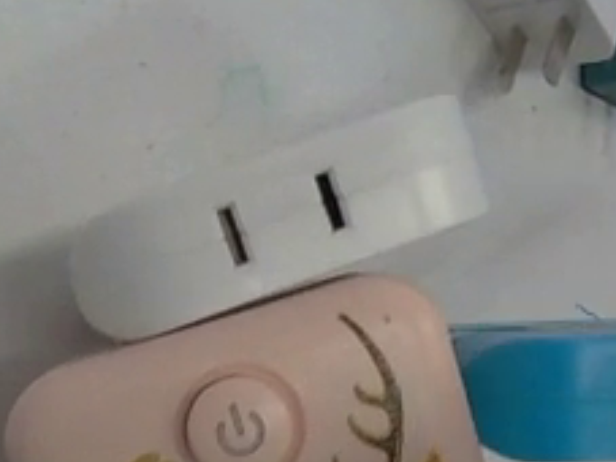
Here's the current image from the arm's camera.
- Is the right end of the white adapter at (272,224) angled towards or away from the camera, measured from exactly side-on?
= Away
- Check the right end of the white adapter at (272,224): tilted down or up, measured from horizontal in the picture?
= Up
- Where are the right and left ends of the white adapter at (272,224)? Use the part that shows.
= (472,147) and (77,301)
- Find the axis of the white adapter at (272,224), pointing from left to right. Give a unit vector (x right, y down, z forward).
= (0.91, -0.35, 0.21)
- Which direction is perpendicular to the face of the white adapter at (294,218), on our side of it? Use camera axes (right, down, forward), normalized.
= (0.19, -0.17, -0.97)
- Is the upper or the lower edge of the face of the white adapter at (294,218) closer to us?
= Lower
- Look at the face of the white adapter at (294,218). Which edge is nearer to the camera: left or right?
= Left
